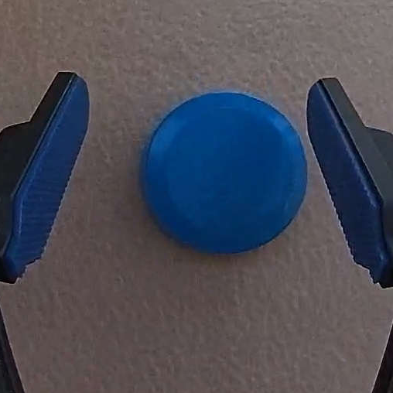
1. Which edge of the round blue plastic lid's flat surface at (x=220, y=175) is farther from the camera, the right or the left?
right
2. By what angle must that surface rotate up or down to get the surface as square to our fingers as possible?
turn it 43 deg down
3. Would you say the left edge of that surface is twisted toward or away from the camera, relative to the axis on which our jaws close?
toward
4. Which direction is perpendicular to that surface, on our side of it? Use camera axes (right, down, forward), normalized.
x=0.23, y=0.02, z=-0.97
